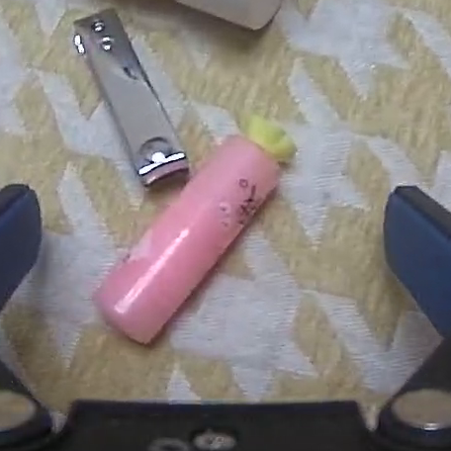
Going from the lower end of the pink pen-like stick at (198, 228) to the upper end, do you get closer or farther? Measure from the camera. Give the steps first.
Ends: upper (280, 127); lower (115, 328)
Axis, lower to upper (right, down, forward): x=0.60, y=-0.76, z=0.25
Result: farther
